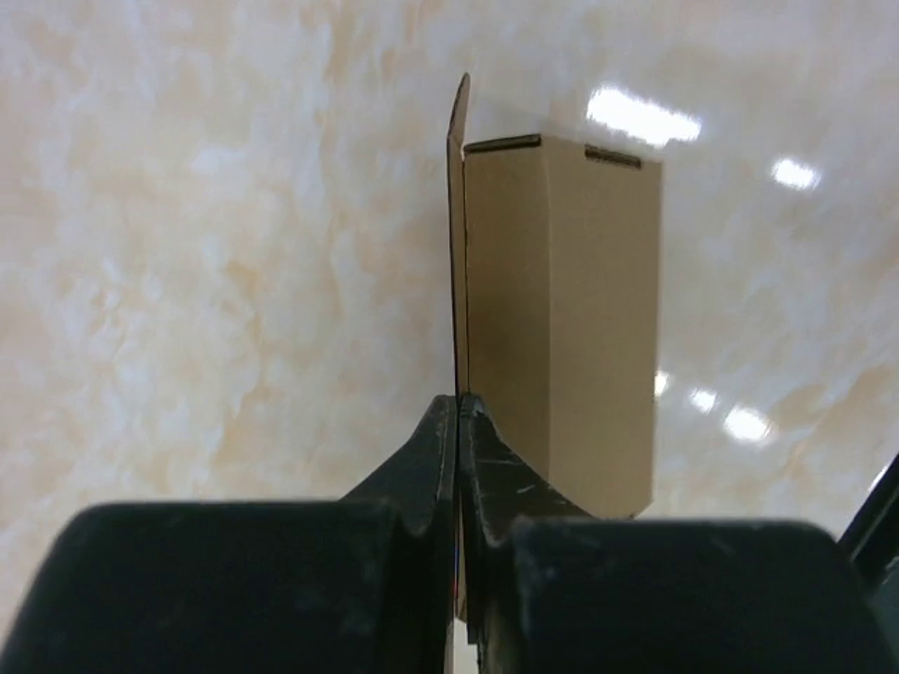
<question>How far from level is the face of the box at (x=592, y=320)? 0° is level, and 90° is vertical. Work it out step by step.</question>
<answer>Normal (right, down, forward): [0.73, 0.10, -0.68]
Up: [-0.17, 0.18, -0.97]
Result: 57°</answer>
